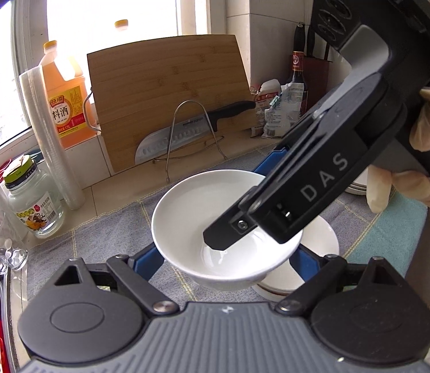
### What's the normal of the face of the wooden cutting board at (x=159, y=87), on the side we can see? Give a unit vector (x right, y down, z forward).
(0.47, 0.14, -0.87)

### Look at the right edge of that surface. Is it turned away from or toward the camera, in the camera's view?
away

